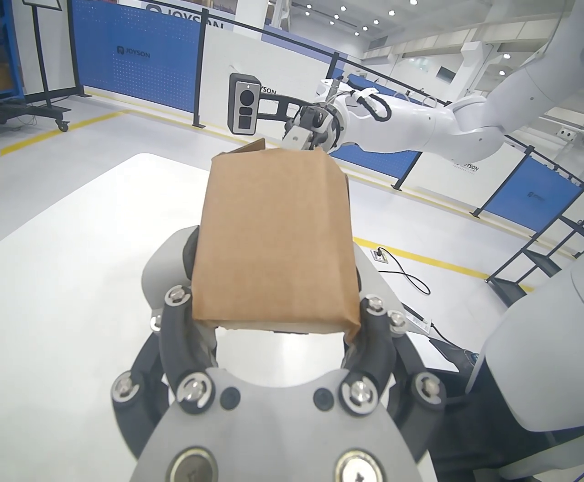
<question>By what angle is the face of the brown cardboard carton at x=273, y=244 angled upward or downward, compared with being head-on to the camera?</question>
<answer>Up by 20 degrees</answer>
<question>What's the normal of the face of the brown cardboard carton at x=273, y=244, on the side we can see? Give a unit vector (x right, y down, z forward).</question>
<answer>x=-0.01, y=-0.36, z=-0.93</answer>
